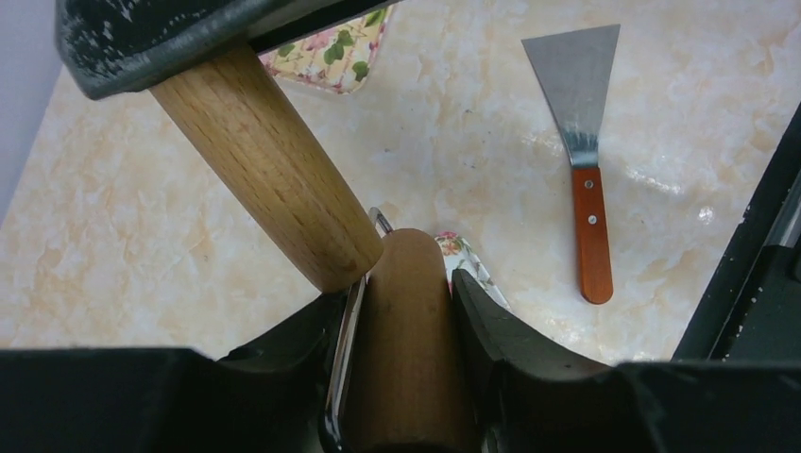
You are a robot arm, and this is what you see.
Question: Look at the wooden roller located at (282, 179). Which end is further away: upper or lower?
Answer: Lower

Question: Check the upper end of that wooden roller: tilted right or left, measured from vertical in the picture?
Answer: Left

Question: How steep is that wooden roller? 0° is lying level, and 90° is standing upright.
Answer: 29°

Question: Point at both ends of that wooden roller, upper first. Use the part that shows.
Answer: (195, 61) and (356, 280)

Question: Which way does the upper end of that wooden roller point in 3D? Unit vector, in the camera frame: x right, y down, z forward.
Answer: [-0.50, -0.78, -0.38]

